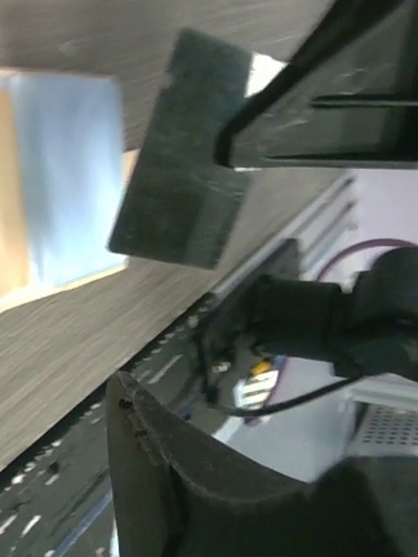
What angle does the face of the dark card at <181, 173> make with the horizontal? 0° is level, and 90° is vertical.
38 degrees
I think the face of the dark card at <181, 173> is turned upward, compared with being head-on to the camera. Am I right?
no
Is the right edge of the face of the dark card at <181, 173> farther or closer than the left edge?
farther
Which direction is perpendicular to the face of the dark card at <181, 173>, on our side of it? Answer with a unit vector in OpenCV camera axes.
(0.46, 0.36, -0.81)
